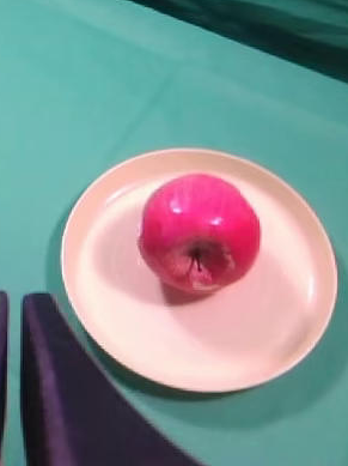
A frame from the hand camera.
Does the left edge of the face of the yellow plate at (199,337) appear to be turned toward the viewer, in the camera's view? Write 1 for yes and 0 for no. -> 1
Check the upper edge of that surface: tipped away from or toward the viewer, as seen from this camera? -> Away from the viewer.
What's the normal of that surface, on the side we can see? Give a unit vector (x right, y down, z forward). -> x=0.10, y=-0.45, z=-0.89
